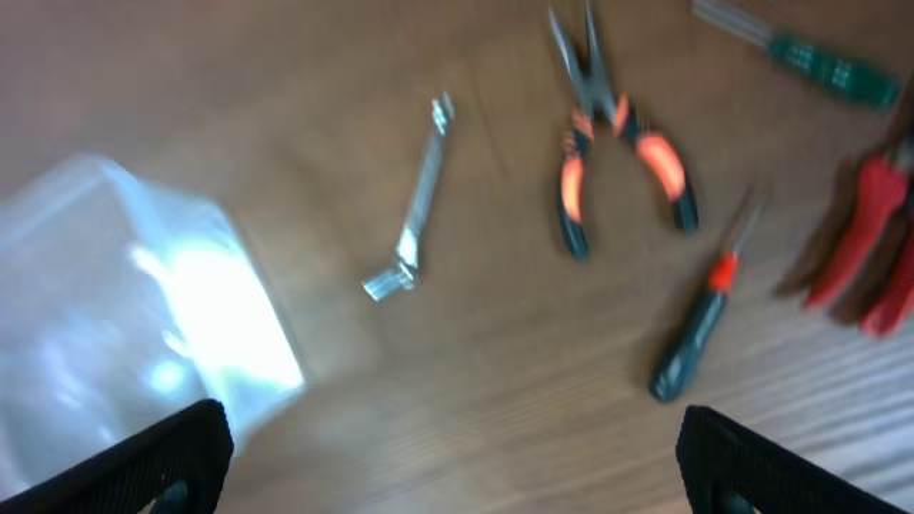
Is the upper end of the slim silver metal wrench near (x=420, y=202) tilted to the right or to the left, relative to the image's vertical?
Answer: right
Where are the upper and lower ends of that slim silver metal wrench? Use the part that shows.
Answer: (x=449, y=94) and (x=393, y=305)
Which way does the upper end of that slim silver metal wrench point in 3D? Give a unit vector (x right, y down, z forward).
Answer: (0.26, -0.97, -0.02)
